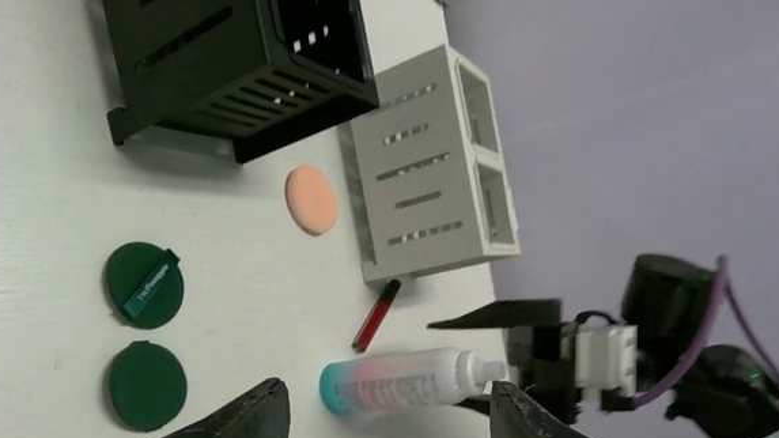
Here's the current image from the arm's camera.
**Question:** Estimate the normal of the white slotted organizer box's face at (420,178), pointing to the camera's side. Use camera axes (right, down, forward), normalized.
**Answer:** (-0.51, -0.05, -0.86)

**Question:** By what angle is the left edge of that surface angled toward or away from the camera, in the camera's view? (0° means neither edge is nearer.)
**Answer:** 28 degrees away.

